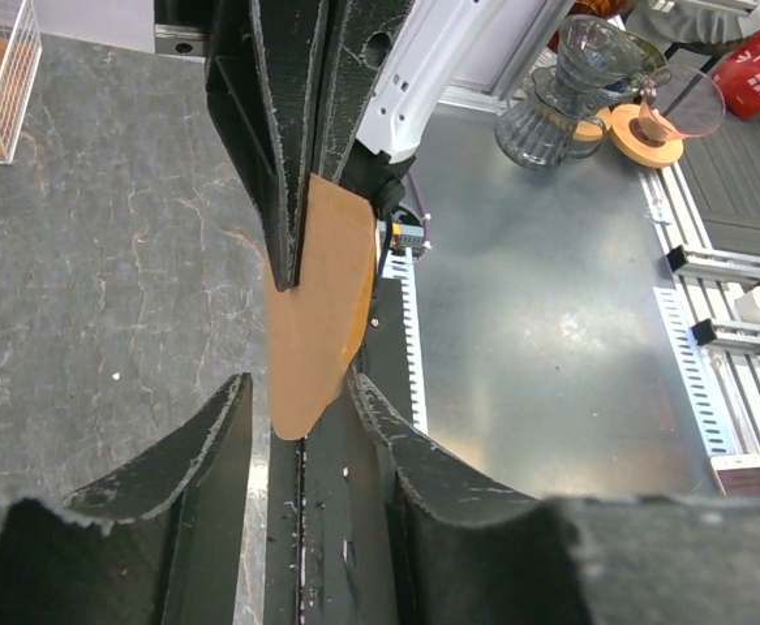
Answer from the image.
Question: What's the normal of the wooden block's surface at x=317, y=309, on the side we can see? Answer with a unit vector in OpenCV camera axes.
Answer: (-0.89, 0.01, -0.45)

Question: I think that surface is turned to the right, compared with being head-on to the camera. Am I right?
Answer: No

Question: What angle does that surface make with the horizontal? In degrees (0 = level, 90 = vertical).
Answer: 85 deg

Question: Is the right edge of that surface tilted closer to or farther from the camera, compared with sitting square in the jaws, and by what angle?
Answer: 71 deg closer

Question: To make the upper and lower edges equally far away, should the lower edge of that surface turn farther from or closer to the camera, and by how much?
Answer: Turn it 1 deg closer to the camera

